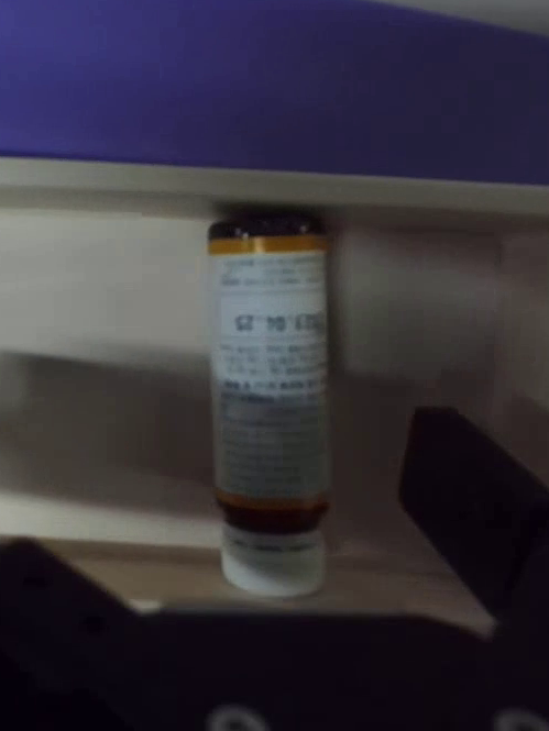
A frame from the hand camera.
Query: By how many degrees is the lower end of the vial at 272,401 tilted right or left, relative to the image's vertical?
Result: Right by 2 degrees
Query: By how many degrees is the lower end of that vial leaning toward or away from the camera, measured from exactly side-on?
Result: Away by 10 degrees
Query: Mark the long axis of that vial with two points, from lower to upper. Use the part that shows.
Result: 277,596 and 267,213
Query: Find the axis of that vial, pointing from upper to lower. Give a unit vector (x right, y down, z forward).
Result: (0.02, 0.99, 0.12)
